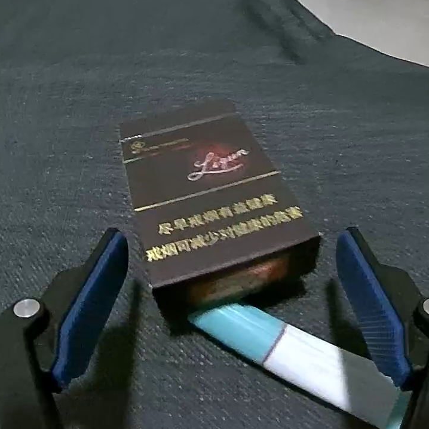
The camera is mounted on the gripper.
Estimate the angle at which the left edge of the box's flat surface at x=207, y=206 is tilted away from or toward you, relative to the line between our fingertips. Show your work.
Normal (right, down, forward): [-0.09, -0.64, -0.76]
Line between the fingertips: [1.00, 0.01, -0.04]
Result: Away by 4°.
